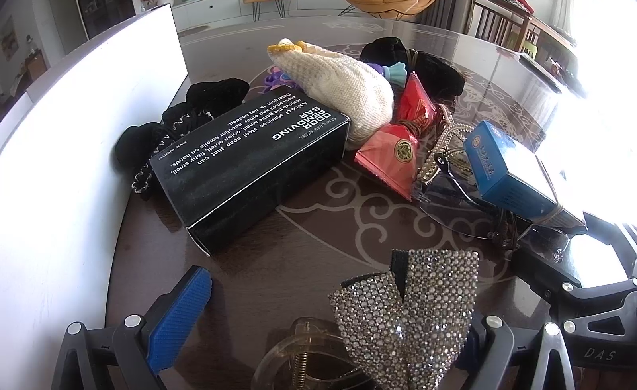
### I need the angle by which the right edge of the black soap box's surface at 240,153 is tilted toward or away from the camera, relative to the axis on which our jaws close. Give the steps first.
Normal (right, down, forward): (0.03, -0.58, -0.82)
Line between the fingertips: (1.00, 0.01, 0.04)
Result: 0°.

